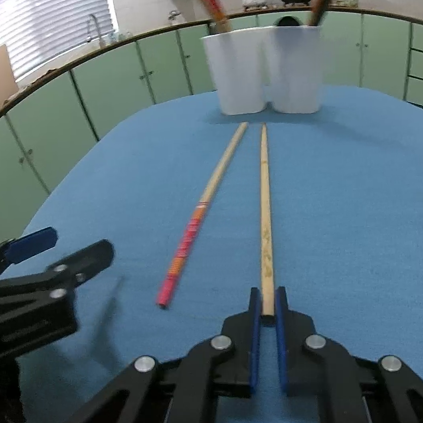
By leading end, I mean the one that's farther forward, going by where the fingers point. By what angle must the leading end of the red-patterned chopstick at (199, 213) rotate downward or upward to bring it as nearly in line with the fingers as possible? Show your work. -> Ends: upper (245, 122); lower (161, 308)
Axis, lower to upper (right, down, forward): [0.29, -0.70, 0.65]
Fingers: [0.22, -0.16, 0.96]
Result: Turn it down by 36°
